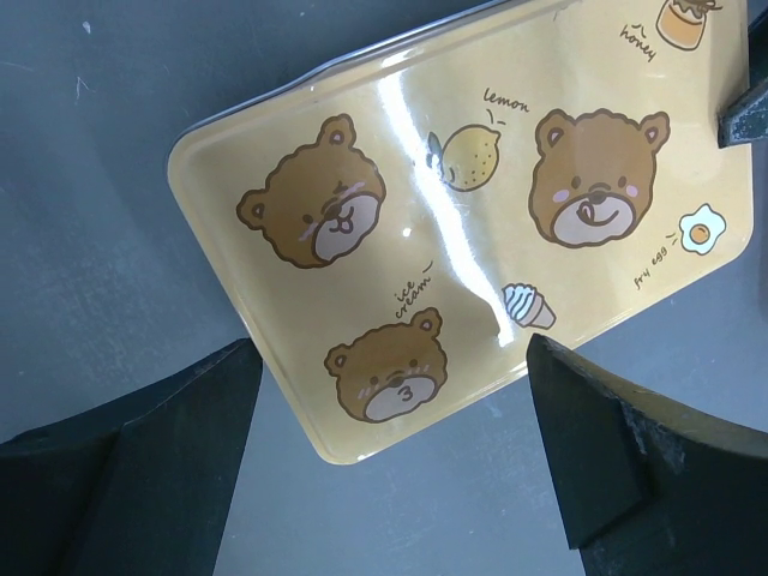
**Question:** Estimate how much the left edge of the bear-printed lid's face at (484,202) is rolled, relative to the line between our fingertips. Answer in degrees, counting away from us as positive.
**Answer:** -18

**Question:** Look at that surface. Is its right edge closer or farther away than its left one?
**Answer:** farther away

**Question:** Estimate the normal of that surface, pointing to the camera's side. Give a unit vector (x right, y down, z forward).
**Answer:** x=0.28, y=0.28, z=-0.92

